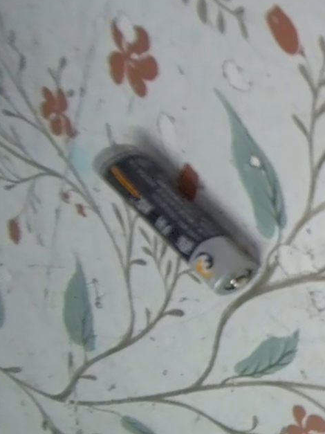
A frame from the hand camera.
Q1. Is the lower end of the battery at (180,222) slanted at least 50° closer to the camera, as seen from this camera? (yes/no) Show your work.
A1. Ends: lower (241,286); upper (110,147)
Axis, upper to lower (right, down, forward): [0.50, 0.67, -0.55]
Result: No.

